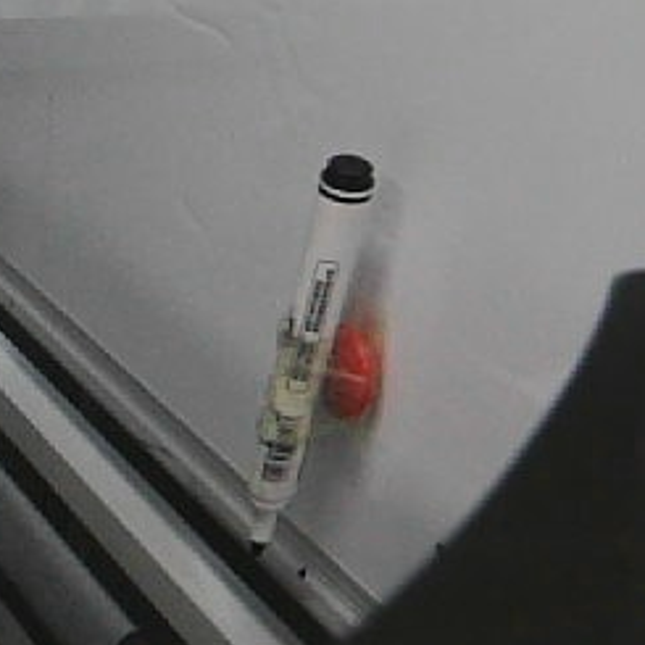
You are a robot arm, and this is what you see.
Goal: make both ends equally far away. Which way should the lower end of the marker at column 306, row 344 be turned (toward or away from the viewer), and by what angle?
Turn it toward the viewer by 38°
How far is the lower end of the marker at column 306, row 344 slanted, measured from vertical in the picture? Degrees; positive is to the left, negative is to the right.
14
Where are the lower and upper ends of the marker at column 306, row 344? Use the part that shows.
column 253, row 551 and column 354, row 155
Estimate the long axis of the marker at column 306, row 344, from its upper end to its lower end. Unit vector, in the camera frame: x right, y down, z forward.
x=-0.17, y=0.78, z=0.60
